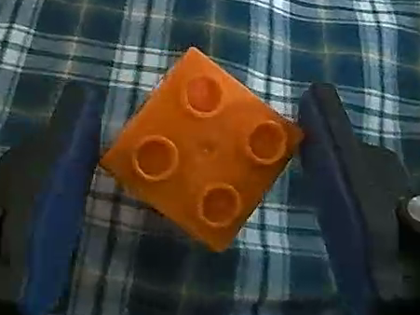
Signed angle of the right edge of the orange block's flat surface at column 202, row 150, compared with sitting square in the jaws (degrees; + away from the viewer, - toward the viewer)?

4

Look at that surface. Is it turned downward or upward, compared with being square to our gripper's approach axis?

Up

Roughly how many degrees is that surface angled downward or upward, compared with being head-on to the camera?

Up by 6 degrees

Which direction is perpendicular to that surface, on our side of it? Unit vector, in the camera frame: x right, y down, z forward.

x=0.12, y=-0.09, z=-0.99

